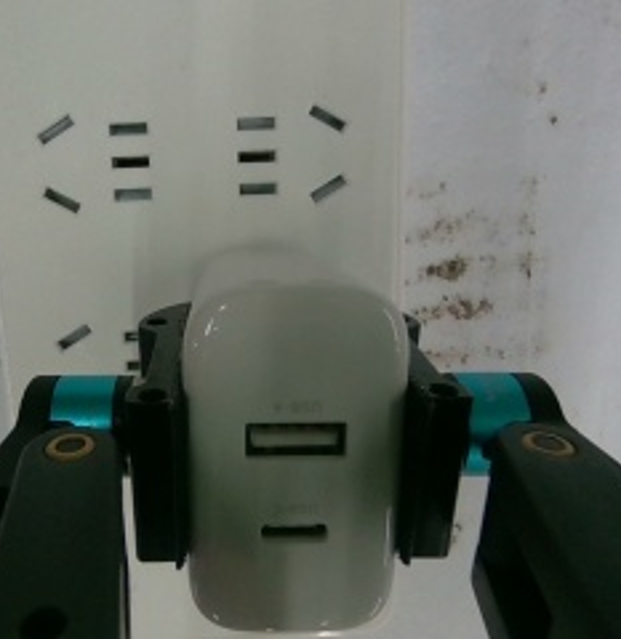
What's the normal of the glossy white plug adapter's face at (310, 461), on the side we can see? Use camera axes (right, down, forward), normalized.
[0.17, 0.22, -0.96]
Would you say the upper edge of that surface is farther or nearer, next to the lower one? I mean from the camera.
Nearer.
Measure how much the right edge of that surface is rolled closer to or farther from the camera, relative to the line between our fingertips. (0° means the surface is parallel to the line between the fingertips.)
0 degrees.
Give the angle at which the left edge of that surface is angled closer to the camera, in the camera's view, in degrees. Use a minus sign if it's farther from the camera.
10
